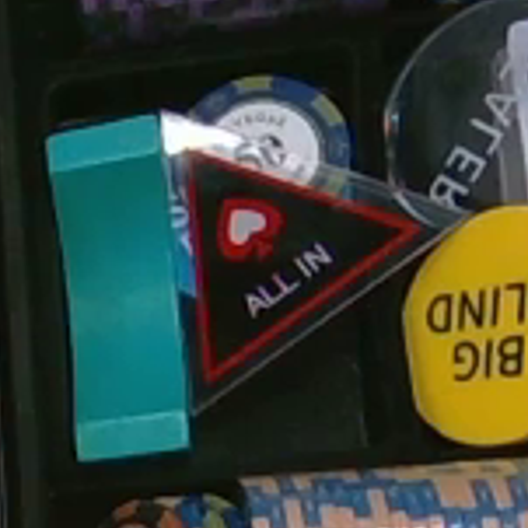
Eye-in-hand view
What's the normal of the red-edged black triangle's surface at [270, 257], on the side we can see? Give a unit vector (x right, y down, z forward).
x=0.01, y=-0.19, z=-0.98
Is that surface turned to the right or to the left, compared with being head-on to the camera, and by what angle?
1° right
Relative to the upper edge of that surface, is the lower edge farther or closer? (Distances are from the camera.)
closer
